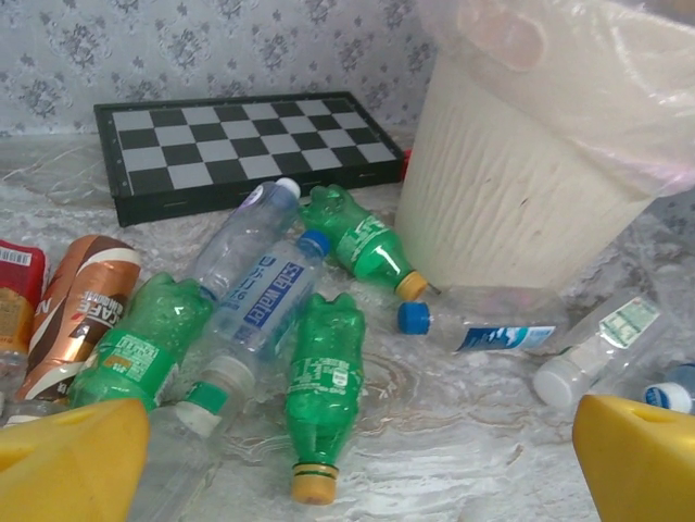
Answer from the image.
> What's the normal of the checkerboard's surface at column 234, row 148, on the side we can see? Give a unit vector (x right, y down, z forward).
(0.18, -0.67, -0.72)
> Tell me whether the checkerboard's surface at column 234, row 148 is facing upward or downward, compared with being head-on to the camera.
upward
